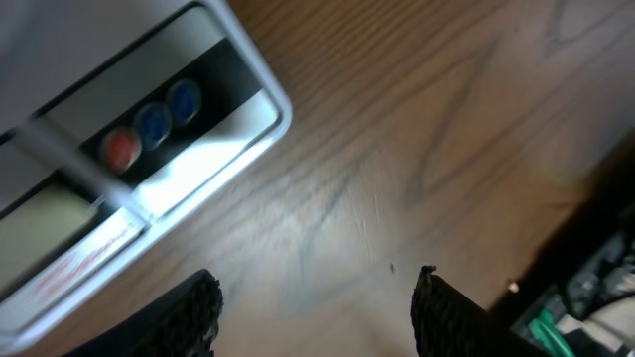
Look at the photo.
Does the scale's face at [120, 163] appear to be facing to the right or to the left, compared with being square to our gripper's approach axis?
Right.
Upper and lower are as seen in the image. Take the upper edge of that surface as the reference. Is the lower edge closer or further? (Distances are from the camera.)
Further.
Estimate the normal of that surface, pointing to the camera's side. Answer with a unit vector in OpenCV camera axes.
[0.45, 0.37, -0.81]
